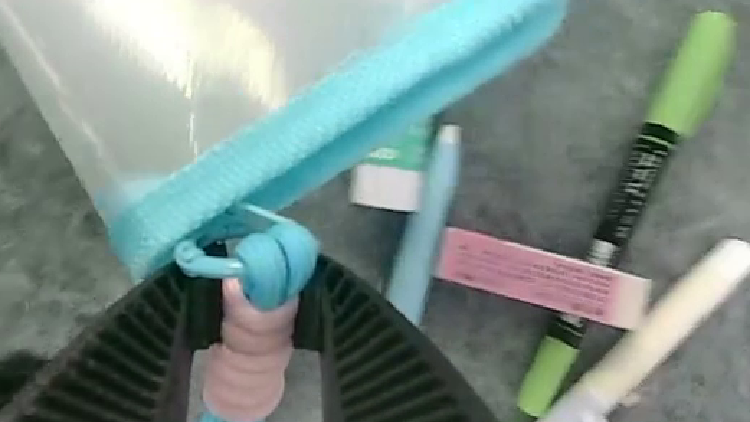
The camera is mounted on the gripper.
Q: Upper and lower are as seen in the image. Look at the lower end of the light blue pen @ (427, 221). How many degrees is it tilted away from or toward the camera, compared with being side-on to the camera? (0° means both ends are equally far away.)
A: 0°
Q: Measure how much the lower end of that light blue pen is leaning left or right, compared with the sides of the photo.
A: left by 16°
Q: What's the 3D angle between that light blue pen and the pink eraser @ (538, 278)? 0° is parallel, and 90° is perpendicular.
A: 90°
